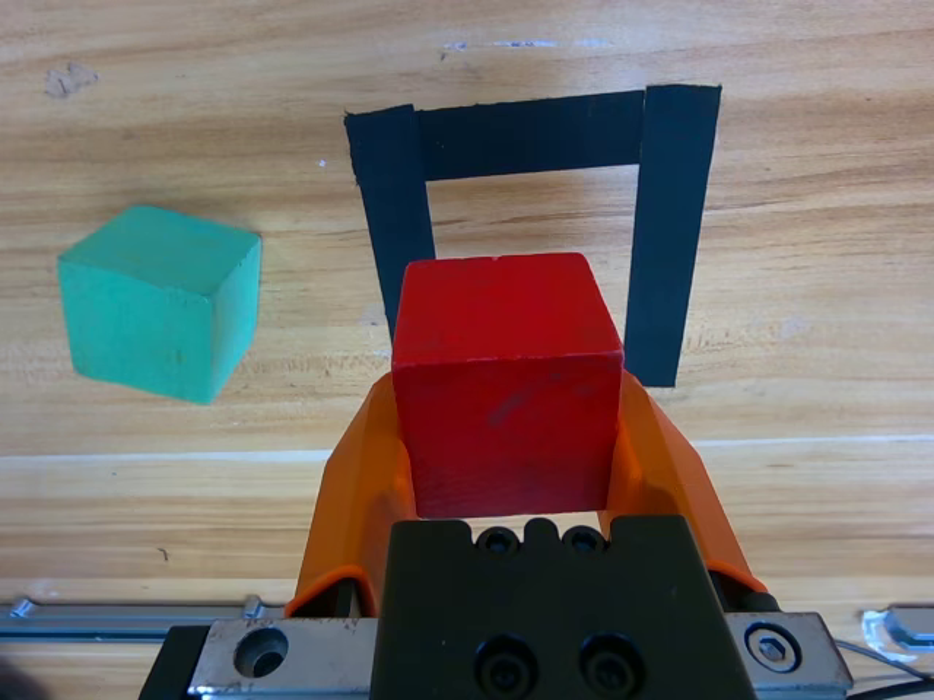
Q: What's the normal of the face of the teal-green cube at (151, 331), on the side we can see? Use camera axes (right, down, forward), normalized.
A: (-0.05, 0.55, -0.83)
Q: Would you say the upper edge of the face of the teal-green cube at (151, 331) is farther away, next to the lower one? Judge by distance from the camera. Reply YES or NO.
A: NO
